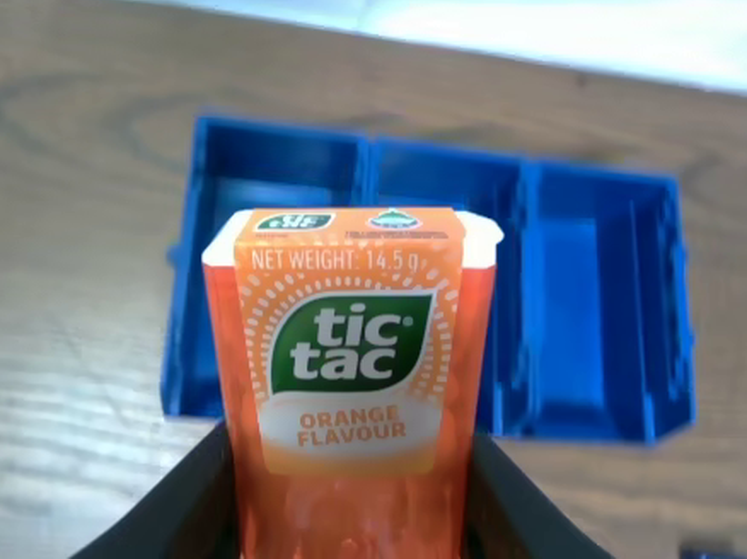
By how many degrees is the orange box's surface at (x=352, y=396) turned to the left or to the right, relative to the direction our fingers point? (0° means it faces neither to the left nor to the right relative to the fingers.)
Right by 3°
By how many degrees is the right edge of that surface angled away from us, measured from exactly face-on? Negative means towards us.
0
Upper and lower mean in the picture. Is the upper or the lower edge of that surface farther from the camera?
Lower
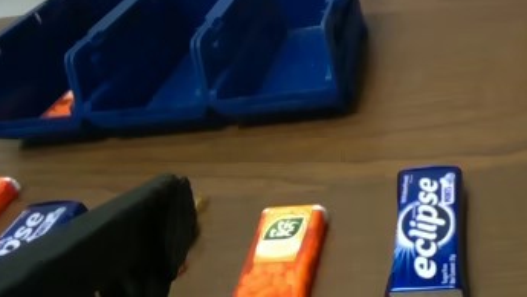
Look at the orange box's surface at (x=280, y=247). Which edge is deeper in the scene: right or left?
Left
